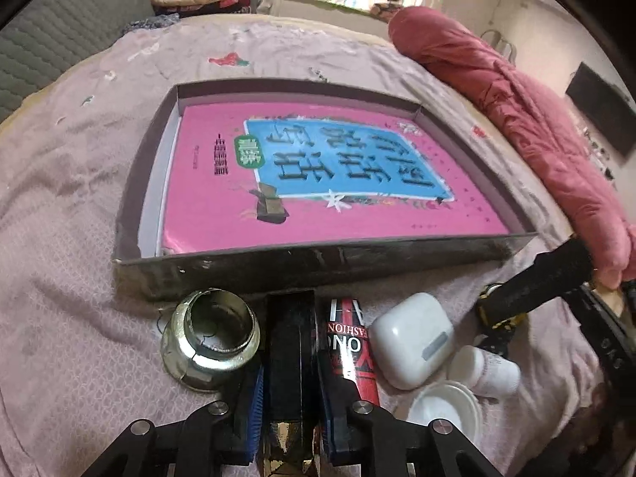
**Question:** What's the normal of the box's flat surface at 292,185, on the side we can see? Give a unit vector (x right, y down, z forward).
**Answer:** [0.22, -0.62, -0.75]

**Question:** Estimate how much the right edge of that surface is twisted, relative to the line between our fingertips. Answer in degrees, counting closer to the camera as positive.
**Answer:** -8

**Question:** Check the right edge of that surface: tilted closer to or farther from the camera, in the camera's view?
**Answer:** farther from the camera

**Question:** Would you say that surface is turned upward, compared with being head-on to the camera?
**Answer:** yes

